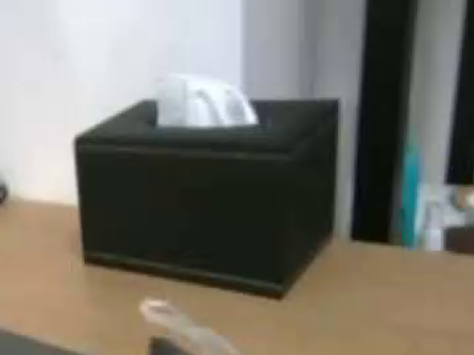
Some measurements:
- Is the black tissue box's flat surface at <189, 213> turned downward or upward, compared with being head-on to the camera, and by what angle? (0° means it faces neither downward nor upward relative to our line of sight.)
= down by 18°
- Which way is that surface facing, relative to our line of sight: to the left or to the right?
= left
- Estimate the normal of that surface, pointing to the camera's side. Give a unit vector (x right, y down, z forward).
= (-0.40, 0.24, -0.88)
